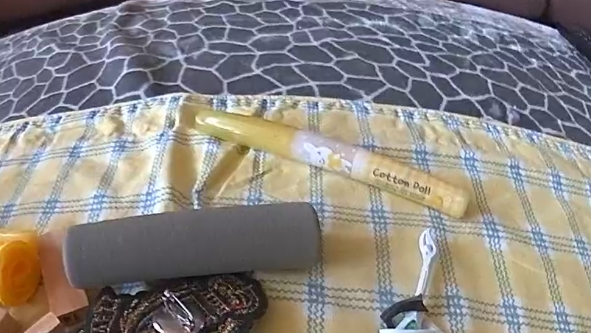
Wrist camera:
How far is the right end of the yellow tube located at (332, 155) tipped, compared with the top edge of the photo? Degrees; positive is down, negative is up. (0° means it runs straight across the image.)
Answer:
18
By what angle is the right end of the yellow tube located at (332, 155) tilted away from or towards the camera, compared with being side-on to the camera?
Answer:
towards by 12°
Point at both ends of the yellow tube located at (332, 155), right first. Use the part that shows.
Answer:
(468, 209) and (190, 117)
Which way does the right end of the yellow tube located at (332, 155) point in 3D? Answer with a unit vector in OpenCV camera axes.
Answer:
(0.92, 0.28, -0.26)
